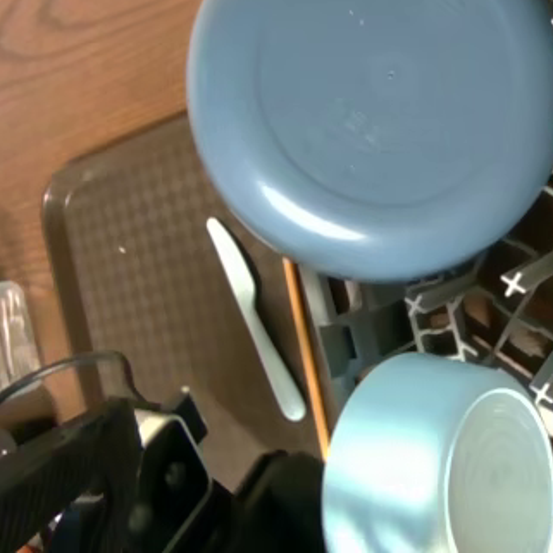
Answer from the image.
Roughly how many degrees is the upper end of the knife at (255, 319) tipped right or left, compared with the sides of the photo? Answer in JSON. {"direction": "left", "degrees": 22}
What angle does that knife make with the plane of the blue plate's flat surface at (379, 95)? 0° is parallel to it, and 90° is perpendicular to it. 13 degrees
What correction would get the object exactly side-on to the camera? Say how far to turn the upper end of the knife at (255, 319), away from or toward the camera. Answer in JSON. {"turn": "toward", "degrees": 5}
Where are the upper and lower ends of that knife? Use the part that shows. (213, 216) and (296, 421)
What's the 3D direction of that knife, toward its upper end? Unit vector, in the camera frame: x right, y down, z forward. [-0.37, -0.92, 0.13]
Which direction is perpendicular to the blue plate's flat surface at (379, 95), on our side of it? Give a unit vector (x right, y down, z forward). [-0.15, 0.16, -0.98]
